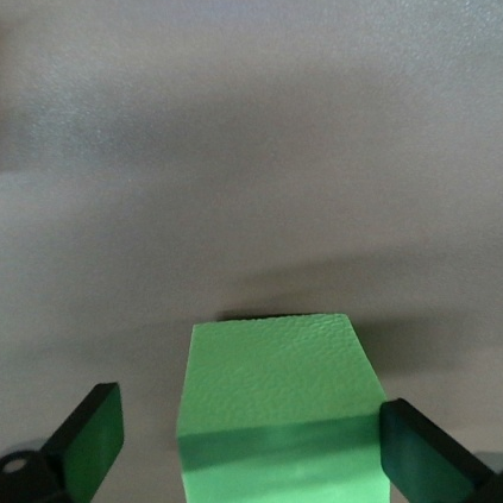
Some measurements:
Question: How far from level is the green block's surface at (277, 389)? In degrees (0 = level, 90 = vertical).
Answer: 90 deg

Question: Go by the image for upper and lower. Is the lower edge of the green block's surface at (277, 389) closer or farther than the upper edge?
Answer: closer

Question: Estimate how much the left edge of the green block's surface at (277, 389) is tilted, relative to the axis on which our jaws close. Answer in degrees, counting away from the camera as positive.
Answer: 1

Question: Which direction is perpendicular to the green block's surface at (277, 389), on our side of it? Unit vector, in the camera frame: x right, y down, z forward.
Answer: (-0.05, -0.93, -0.35)

